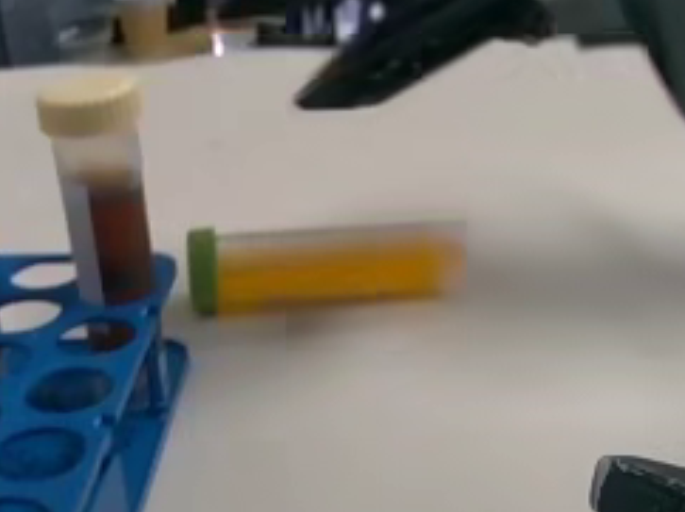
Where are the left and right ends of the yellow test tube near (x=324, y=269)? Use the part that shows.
(x=190, y=277) and (x=463, y=261)
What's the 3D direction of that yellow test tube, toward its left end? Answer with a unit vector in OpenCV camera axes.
x=-0.99, y=0.05, z=-0.10
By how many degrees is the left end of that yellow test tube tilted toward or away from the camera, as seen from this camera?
5 deg toward
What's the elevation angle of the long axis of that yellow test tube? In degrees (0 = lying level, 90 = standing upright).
2 deg
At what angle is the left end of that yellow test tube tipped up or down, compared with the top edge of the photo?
3 deg down
